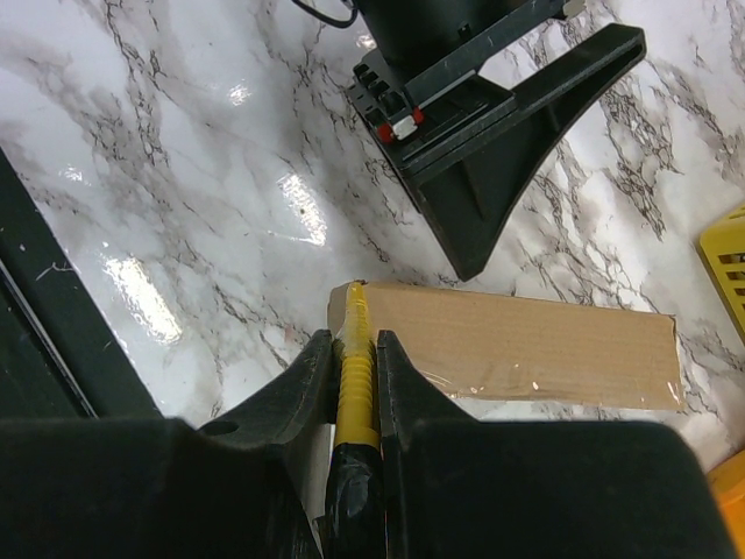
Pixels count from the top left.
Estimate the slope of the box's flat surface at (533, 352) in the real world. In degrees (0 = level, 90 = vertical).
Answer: 9°.
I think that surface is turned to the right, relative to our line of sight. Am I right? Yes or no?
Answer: Yes.
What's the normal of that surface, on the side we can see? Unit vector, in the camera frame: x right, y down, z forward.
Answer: x=0.21, y=-0.18, z=-0.96
